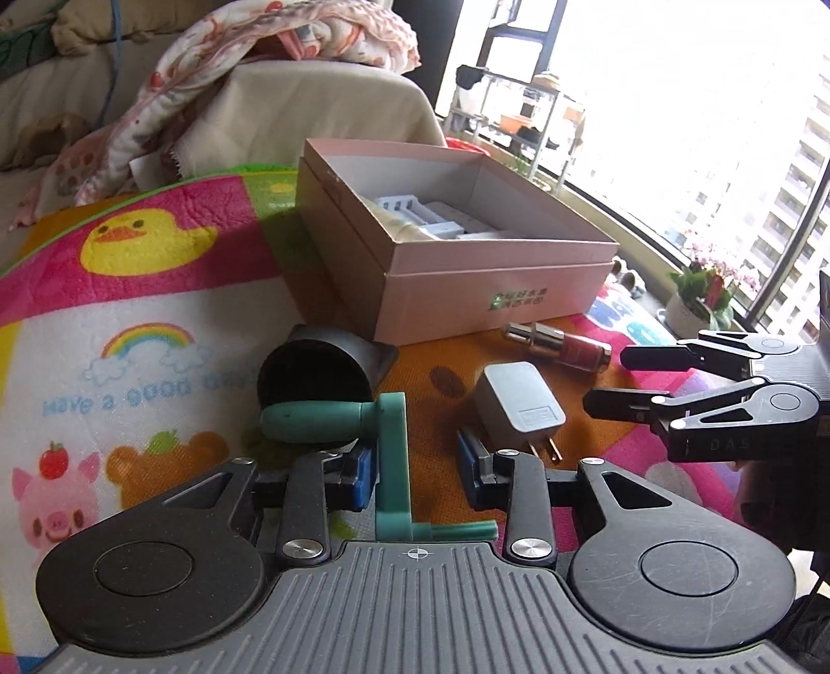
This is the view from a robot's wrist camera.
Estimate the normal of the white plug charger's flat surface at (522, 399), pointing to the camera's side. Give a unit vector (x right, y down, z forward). (0.21, -0.72, -0.66)
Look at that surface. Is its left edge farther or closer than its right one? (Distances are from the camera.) closer
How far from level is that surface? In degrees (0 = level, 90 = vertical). 2 deg
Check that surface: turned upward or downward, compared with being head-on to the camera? up
